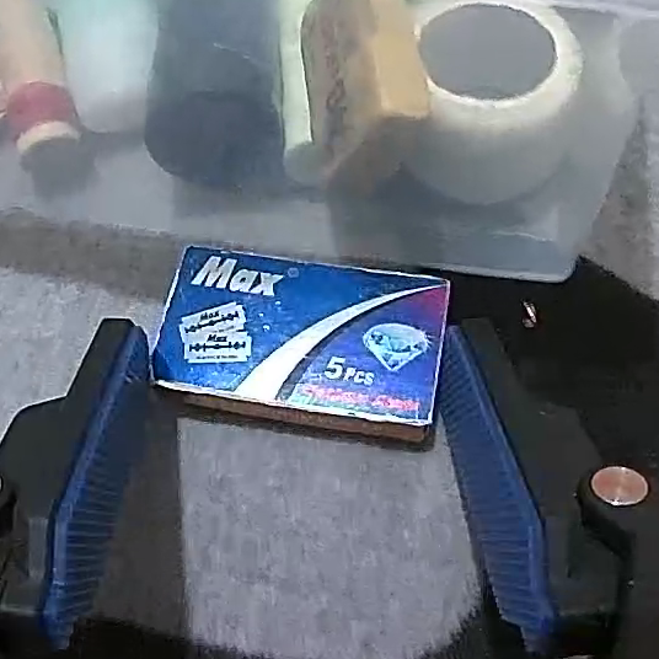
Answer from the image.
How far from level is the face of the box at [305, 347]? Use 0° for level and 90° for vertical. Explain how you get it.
Normal (right, down, forward): x=-0.10, y=-0.33, z=-0.94
Up: x=-0.08, y=-0.43, z=-0.90
Result: 7 degrees
